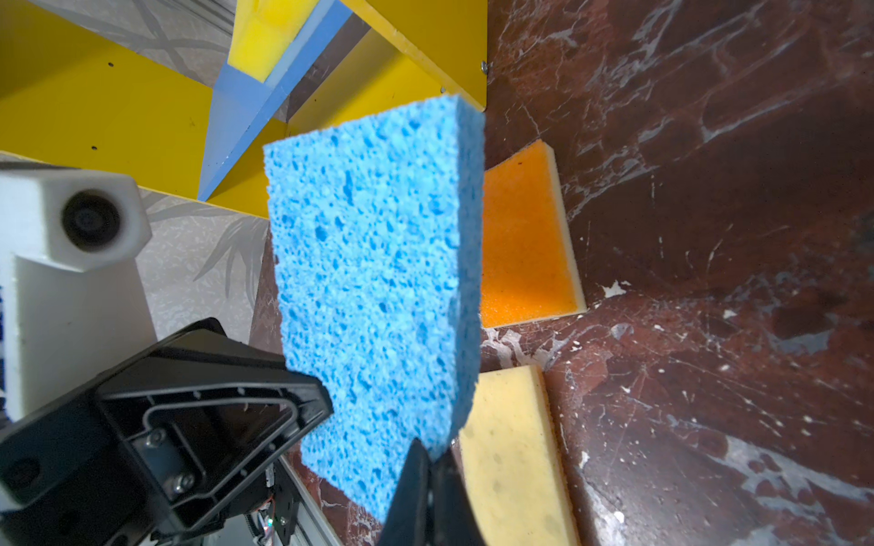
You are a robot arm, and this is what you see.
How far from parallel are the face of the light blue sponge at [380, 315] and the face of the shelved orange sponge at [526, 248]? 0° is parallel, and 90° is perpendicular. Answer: 19 deg.
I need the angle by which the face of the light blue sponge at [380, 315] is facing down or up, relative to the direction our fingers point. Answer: 16 deg up.
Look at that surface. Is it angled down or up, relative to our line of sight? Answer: Down.
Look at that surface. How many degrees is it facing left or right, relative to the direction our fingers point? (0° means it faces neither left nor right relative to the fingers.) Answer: 36 deg left.
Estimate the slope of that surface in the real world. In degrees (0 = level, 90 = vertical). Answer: 20 deg.
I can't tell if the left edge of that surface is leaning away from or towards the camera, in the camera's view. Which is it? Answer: Away from the camera.
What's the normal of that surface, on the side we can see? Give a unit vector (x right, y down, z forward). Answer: [-0.53, 0.14, -0.84]
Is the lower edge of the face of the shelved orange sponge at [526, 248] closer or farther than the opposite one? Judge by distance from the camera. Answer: Closer.
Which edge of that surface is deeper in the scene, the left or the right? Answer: The left edge.
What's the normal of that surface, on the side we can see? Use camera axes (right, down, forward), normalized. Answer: [-0.68, -0.13, -0.72]
